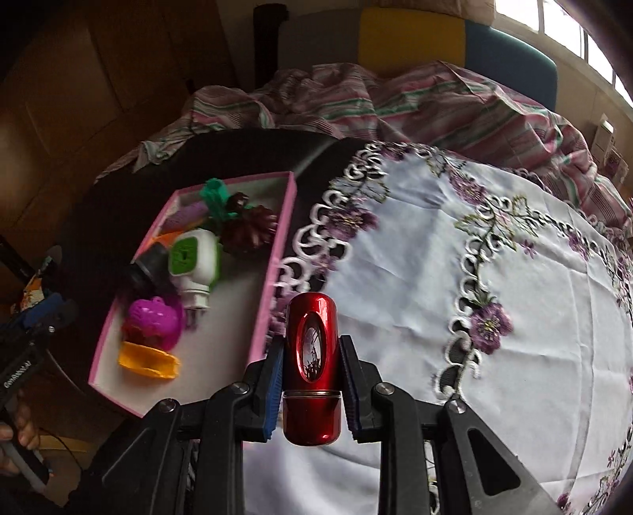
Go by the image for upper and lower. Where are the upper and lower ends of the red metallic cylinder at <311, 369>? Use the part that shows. <312, 292> and <310, 445>
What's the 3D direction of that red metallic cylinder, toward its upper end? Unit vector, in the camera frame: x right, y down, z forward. x=0.00, y=-0.90, z=0.43
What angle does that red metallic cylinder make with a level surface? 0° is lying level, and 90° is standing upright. 12 degrees
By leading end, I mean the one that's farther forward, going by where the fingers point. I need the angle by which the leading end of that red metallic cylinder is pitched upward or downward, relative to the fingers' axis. up by 55 degrees
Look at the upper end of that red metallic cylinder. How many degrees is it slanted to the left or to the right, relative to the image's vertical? right by 1 degree
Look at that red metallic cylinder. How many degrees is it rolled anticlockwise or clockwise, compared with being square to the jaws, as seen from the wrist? clockwise by 1 degree
